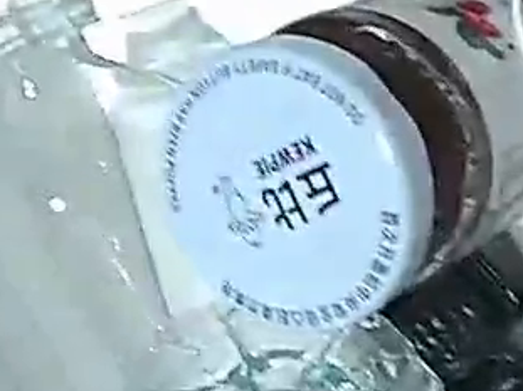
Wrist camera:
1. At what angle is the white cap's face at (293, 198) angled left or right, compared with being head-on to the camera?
35 deg left
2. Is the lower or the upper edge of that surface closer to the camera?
the upper edge
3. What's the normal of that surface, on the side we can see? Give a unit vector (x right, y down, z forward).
x=-0.56, y=0.27, z=-0.78
